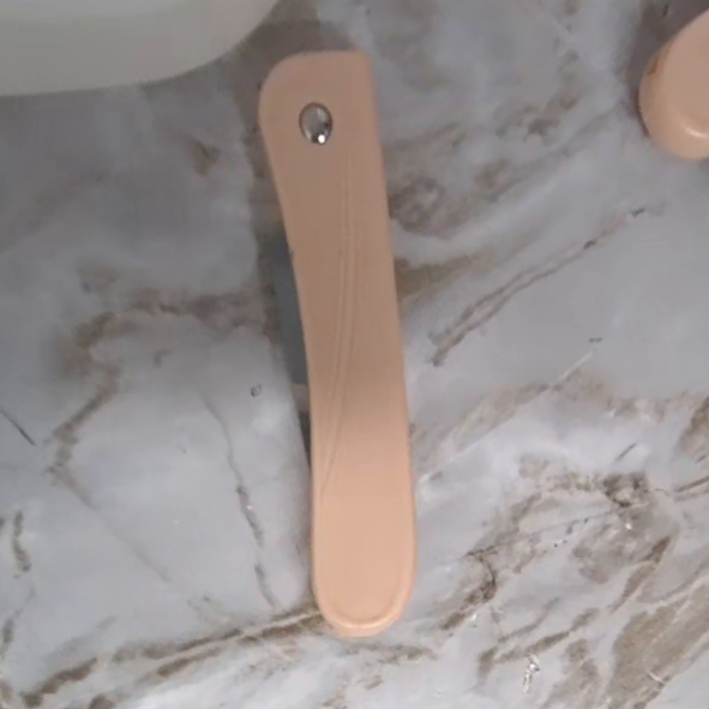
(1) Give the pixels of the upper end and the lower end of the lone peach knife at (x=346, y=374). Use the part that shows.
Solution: (x=319, y=51) and (x=368, y=636)
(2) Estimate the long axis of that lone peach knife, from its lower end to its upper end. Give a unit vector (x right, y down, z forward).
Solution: [-0.08, -0.99, 0.08]
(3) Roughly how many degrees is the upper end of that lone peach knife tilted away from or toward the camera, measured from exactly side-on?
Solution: Away by 3 degrees.
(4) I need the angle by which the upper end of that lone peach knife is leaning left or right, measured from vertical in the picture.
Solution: Left by 5 degrees.
